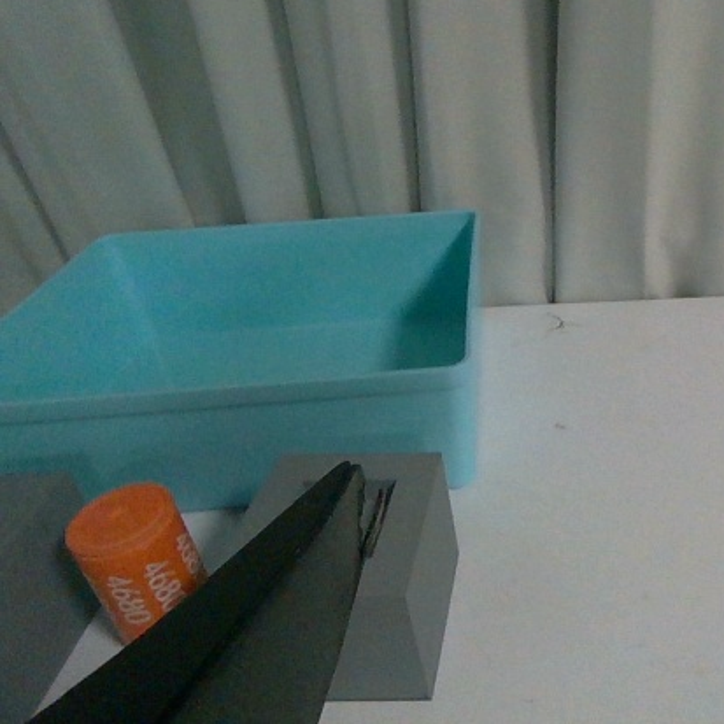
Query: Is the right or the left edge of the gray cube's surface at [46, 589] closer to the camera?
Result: the left edge
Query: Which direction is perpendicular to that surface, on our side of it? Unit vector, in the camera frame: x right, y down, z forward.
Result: (0.96, -0.02, -0.27)
